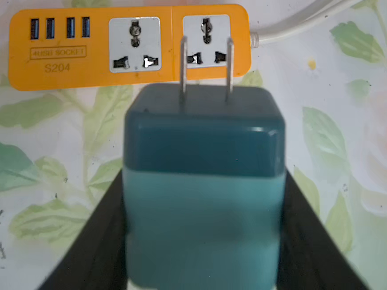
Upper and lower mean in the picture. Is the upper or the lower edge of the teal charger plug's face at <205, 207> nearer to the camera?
Upper.
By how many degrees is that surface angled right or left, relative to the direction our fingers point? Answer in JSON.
{"direction": "left", "degrees": 3}
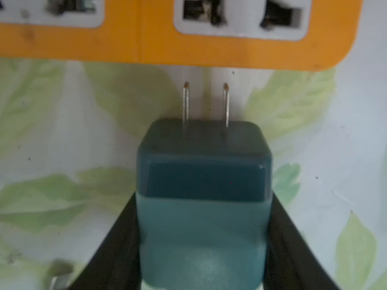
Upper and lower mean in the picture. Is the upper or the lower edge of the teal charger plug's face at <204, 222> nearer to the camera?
Upper.
